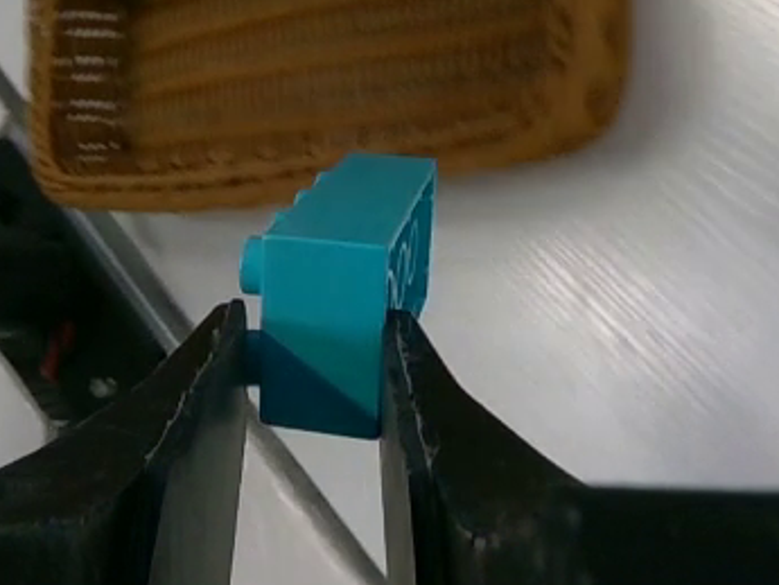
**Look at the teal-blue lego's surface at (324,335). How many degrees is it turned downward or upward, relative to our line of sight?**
Down by 24 deg.

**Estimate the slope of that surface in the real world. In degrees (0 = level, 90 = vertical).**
32 deg.

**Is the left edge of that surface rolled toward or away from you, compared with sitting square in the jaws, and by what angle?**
Away by 7 deg.

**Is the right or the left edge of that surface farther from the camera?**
Left.

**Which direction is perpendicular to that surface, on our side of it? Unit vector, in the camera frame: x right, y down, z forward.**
(-0.09, 0.36, -0.93)

